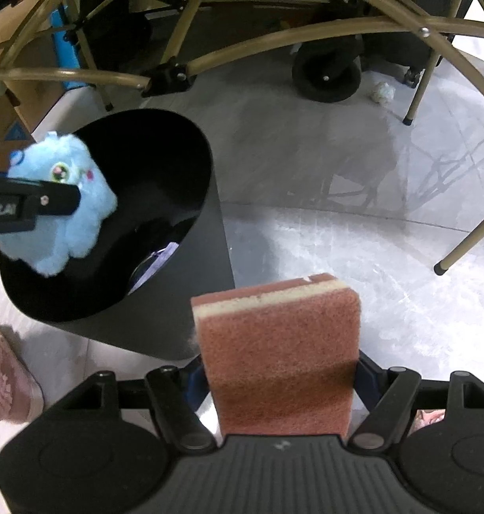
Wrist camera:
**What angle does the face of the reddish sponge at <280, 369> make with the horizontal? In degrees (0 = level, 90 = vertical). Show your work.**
Normal (right, down, forward): (0.12, 0.17, -0.98)
Up: (-0.08, -0.43, -0.90)
Result: 37°.

